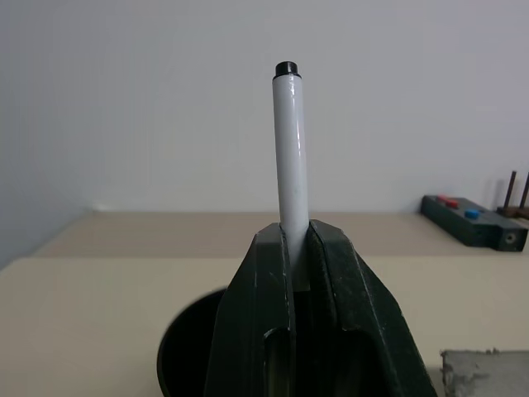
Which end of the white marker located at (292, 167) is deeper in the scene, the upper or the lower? upper
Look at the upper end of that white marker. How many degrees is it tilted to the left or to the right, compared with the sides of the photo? left by 3 degrees
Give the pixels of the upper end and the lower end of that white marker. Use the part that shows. (286, 61) and (298, 268)
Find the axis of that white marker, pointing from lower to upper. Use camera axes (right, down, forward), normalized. x=-0.04, y=-0.99, z=0.14
